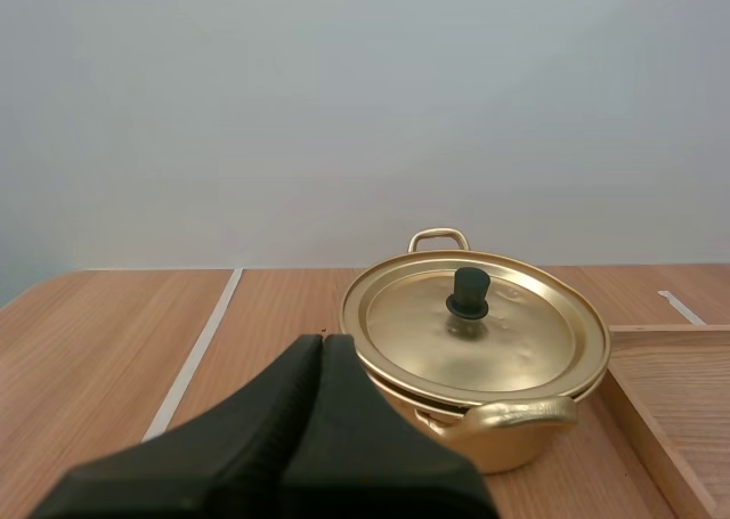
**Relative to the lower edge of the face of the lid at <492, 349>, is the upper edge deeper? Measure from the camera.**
Yes.

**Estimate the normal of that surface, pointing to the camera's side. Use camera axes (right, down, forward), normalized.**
[-0.01, -0.88, -0.47]

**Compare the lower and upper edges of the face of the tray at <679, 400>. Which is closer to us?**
Lower.

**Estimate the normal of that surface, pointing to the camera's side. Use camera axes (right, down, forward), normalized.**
[-0.02, -0.89, -0.46]

